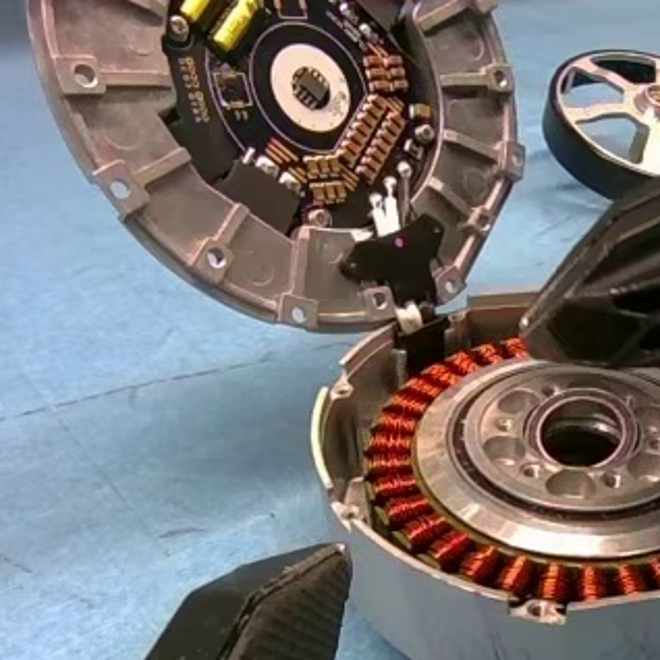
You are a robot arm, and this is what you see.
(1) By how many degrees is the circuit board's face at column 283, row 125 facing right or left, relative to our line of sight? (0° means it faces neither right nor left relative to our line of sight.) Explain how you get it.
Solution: Normal (right, down, forward): x=0.42, y=-0.10, z=-0.90
Result: 24° right
